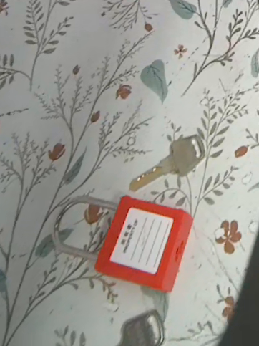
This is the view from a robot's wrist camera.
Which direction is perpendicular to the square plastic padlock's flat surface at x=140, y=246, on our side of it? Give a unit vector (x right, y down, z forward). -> (-0.35, -0.27, -0.90)
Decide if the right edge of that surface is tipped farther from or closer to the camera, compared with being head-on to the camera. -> Closer
